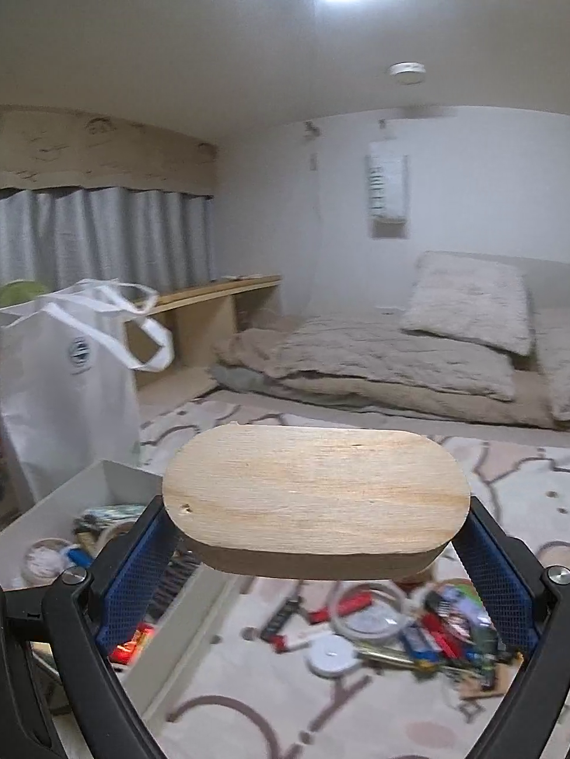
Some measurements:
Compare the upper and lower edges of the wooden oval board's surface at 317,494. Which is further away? The upper edge.
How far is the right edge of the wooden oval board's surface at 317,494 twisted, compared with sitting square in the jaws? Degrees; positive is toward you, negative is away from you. -2
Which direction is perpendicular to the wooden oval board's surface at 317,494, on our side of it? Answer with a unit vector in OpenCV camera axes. x=-0.03, y=-0.71, z=-0.70
